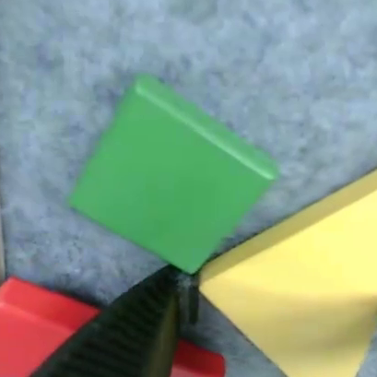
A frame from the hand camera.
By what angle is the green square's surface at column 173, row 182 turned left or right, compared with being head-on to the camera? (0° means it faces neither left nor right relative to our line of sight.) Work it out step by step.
Normal (right, down, forward): x=-0.16, y=0.51, z=-0.84
Result: 12° left.
